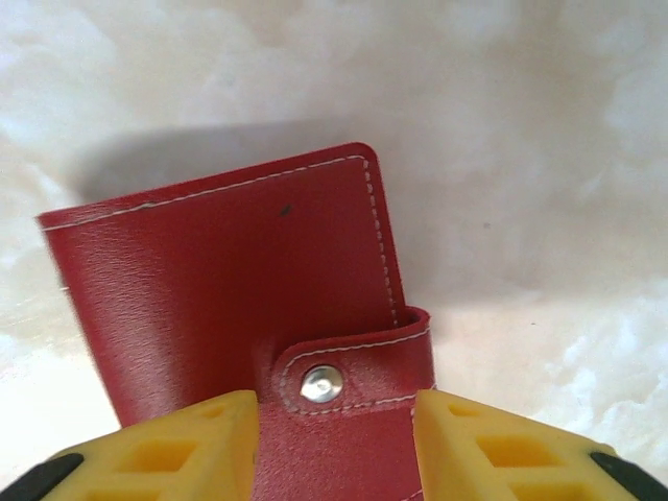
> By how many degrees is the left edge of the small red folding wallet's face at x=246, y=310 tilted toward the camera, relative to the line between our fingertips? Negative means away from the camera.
8
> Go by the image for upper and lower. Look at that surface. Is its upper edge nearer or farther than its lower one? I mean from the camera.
nearer
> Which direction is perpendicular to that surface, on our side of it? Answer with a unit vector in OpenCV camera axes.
x=0.14, y=0.22, z=-0.96
